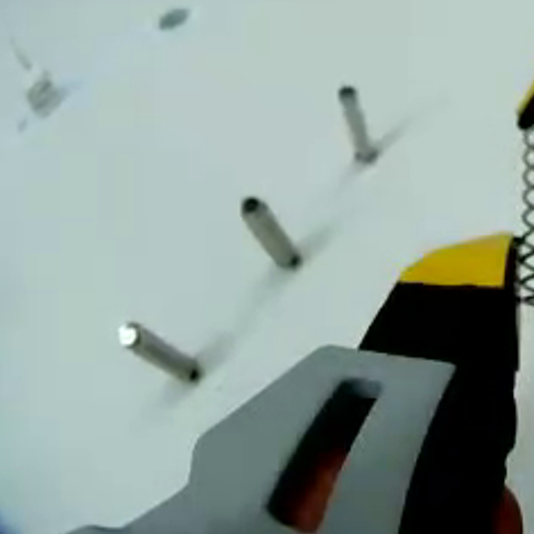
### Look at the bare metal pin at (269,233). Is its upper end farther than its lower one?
No.

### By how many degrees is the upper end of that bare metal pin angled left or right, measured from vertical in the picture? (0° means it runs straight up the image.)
35 degrees left.

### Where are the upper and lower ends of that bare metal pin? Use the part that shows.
(245,198) and (294,267)

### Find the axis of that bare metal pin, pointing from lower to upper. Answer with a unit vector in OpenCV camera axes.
[-0.37, -0.45, -0.81]

